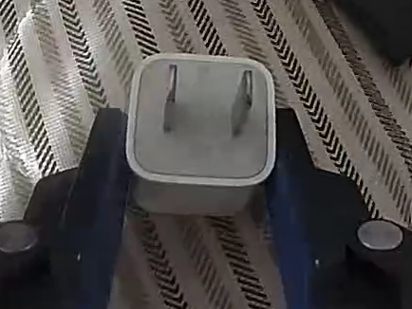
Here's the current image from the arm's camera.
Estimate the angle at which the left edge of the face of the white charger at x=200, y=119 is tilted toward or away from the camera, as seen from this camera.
Away from the camera by 3 deg.

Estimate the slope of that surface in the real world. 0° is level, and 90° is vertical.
9 deg.

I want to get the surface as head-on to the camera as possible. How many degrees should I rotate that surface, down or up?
Turn it down by 16 deg.

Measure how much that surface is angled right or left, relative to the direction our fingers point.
Left by 6 deg.

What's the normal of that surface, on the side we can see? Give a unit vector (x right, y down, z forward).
(-0.04, -0.21, -0.98)

